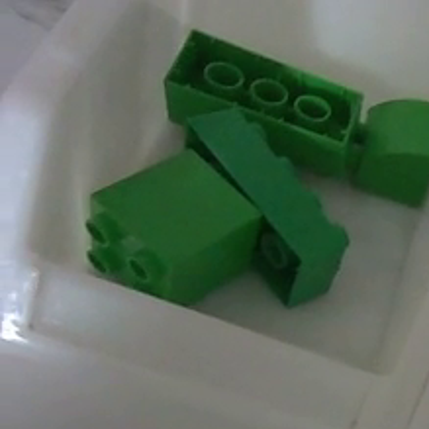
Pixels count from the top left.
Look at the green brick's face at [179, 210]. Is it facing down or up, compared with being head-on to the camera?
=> up
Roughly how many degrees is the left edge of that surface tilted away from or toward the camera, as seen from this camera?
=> toward by 8°
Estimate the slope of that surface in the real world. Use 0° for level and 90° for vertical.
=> 1°
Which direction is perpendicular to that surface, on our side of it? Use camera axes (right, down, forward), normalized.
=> x=0.14, y=-0.60, z=-0.79
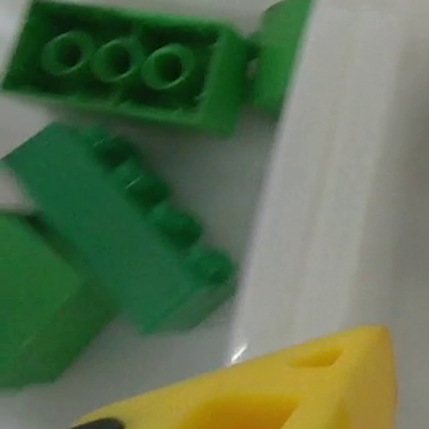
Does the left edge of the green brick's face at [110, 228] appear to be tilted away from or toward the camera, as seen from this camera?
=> away
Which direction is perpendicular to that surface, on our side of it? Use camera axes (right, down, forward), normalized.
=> x=-0.34, y=-0.13, z=-0.93
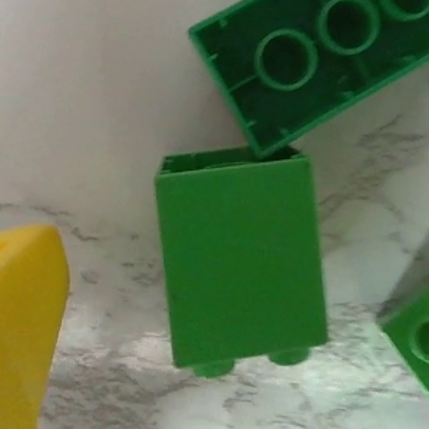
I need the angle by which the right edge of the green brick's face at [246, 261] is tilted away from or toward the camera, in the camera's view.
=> away by 5°
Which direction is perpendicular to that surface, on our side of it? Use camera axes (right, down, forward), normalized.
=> x=0.02, y=0.21, z=-0.98
